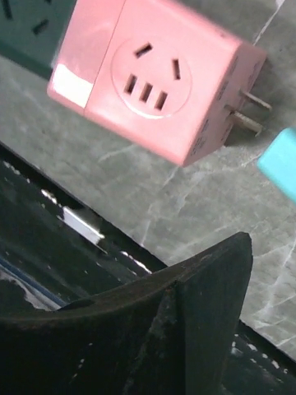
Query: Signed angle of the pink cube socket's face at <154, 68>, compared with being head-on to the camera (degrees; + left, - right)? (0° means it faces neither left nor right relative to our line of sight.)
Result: 26
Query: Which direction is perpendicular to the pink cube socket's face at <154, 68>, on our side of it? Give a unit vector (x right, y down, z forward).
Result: x=-0.45, y=0.29, z=-0.85
